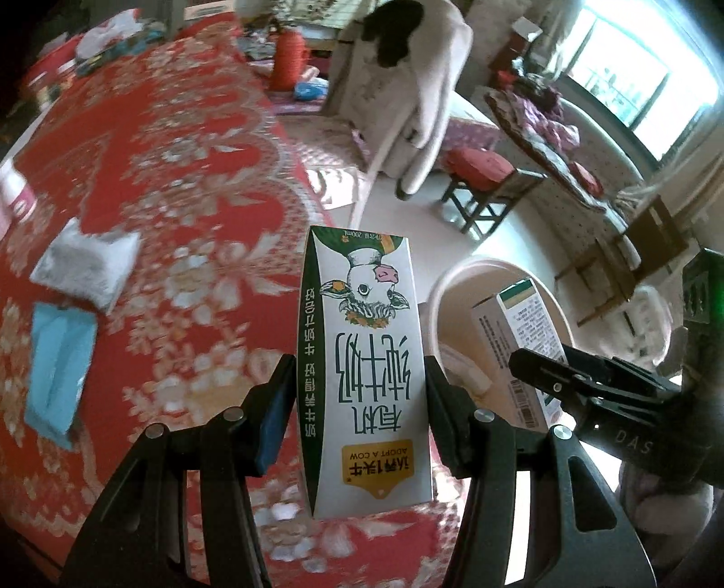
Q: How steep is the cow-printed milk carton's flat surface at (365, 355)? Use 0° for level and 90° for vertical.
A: 3°.
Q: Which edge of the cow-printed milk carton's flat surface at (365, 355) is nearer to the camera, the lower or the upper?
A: Lower.
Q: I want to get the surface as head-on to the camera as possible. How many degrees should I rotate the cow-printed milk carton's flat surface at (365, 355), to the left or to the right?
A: Turn it left by 15°.
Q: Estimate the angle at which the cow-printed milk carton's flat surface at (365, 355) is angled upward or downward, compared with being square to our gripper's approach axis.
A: Up by 40°.
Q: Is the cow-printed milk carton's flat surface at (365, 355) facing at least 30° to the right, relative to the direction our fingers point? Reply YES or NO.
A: NO
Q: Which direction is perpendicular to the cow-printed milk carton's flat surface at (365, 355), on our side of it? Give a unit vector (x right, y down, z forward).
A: [0.24, -0.41, -0.88]
